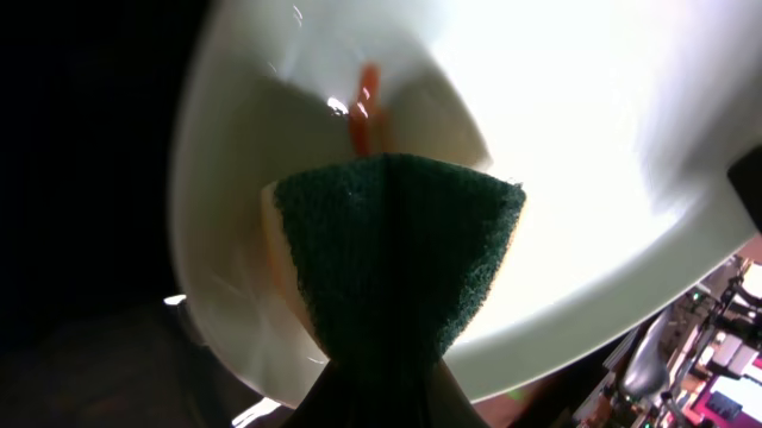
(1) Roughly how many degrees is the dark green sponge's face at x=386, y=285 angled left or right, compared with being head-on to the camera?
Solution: Right by 2 degrees.
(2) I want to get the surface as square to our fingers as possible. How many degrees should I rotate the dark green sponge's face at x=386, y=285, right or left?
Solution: Turn it left by 2 degrees.
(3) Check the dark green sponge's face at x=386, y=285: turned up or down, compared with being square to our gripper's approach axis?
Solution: Up.
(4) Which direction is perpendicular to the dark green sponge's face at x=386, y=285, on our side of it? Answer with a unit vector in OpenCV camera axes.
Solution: (0.02, -0.06, -1.00)
